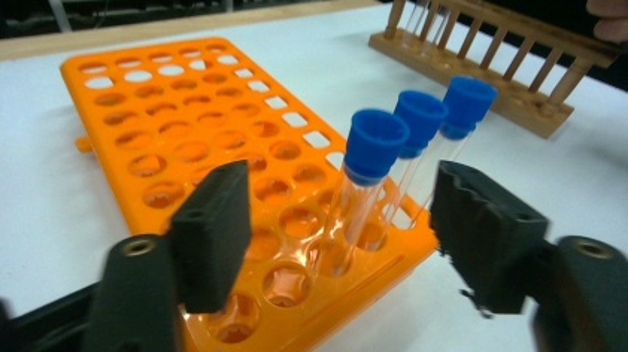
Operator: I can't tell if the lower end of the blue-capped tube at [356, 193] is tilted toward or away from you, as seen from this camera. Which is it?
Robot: Away.
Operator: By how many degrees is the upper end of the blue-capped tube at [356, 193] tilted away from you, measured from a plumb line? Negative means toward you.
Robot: -1
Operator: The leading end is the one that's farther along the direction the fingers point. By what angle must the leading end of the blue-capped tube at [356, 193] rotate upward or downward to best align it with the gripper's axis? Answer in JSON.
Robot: {"turn": "up", "degrees": 62}
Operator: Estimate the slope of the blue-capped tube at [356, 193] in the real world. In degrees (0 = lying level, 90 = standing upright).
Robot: 89°.
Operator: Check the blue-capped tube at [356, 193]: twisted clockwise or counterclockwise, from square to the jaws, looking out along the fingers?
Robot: CW.
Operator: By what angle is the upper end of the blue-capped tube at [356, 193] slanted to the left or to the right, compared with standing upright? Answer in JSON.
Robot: {"direction": "right", "degrees": 1}
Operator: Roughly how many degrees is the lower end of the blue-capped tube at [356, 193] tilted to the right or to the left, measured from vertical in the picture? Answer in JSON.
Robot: {"direction": "left", "degrees": 20}
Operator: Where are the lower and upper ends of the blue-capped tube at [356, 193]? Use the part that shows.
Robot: [326, 275] and [385, 112]
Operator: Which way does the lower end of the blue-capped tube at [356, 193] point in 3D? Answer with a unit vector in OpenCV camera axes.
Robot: (-0.14, 0.69, 0.71)
